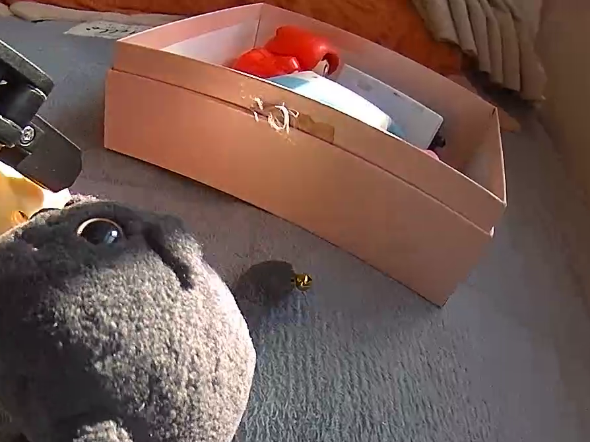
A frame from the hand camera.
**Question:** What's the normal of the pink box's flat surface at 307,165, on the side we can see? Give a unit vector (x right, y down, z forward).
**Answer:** [-0.32, 0.42, -0.85]

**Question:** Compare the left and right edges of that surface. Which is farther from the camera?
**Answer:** the left edge

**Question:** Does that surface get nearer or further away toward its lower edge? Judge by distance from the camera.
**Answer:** further away

